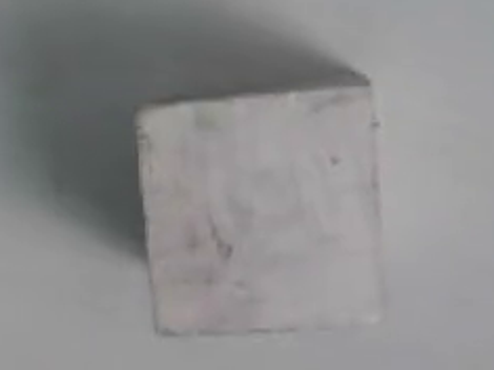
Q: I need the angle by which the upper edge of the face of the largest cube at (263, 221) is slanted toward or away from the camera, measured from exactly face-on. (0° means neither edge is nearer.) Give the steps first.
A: Normal (right, down, forward): x=-0.08, y=0.06, z=-0.99
Result: 6 degrees toward
